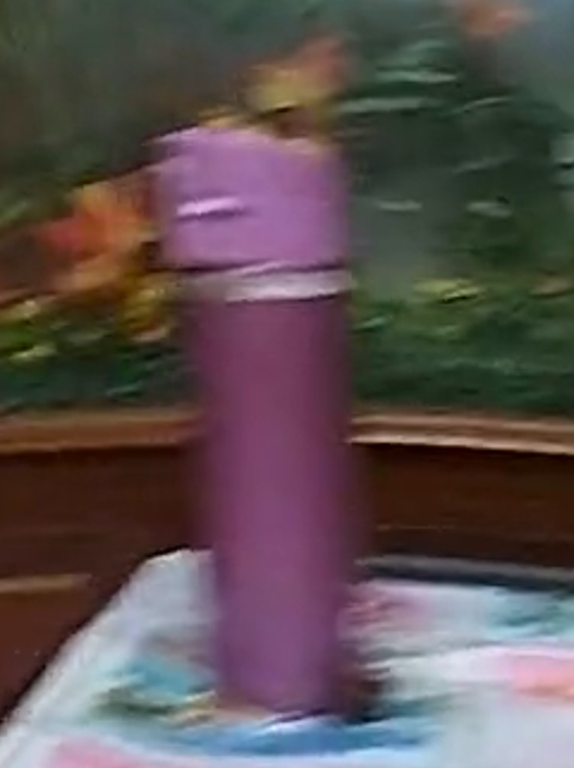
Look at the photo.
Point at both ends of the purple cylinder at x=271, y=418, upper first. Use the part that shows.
x=247, y=128 and x=286, y=714
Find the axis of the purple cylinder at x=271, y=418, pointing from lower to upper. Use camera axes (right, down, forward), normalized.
[-0.04, -0.99, -0.14]
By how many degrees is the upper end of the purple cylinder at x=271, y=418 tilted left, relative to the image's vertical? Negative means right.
4
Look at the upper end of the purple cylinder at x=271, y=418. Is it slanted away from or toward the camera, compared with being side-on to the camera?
Toward.
